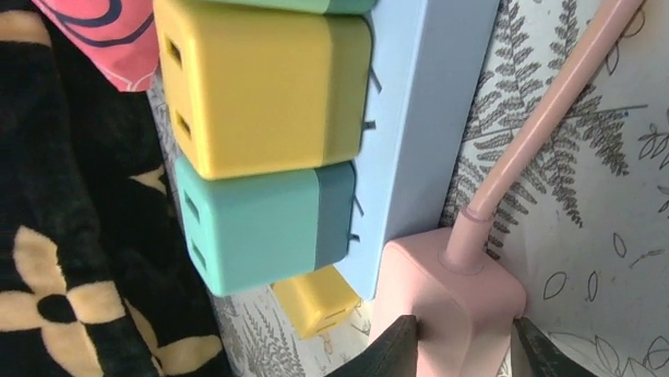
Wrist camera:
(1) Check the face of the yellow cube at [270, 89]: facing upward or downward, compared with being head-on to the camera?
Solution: down
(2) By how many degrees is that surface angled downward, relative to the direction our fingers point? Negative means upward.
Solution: 0
